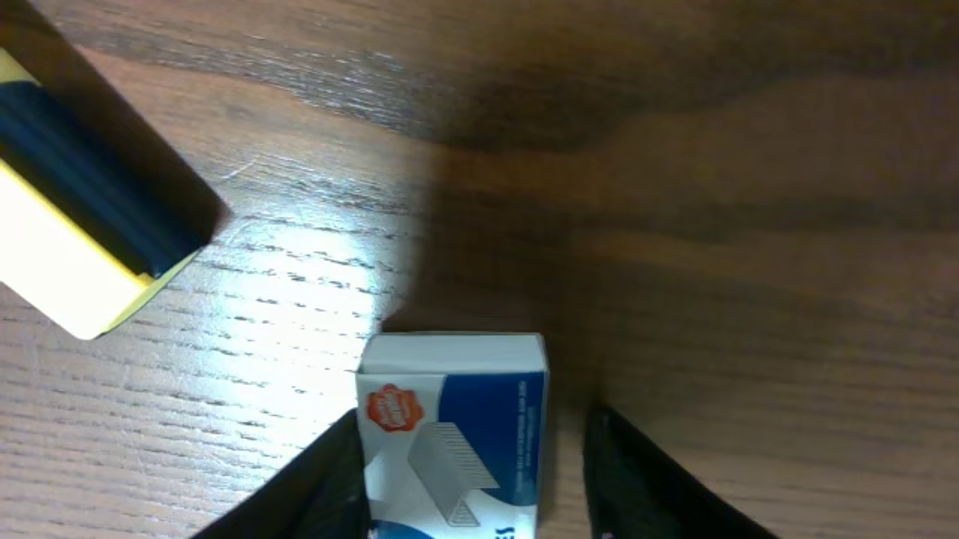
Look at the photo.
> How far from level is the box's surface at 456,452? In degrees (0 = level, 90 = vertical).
3°
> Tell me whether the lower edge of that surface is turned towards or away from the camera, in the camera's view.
Away
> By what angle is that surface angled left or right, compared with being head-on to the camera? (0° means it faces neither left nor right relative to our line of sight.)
Left by 4°
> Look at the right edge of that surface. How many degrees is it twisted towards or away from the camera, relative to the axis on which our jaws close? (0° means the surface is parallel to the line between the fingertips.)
Towards by 1°
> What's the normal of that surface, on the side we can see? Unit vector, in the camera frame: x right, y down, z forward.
x=-0.01, y=0.32, z=-0.95
